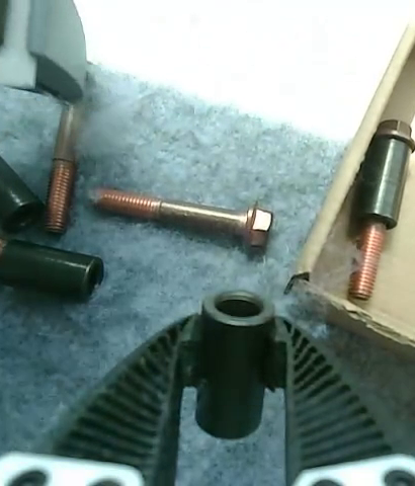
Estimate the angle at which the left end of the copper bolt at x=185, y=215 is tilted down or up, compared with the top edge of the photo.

Up by 11 deg.

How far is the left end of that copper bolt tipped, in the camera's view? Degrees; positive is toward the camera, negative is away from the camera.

-15

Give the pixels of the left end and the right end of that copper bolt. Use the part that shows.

x=93, y=197 and x=271, y=231

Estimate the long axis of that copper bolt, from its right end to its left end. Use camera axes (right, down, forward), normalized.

(-0.96, -0.19, 0.19)

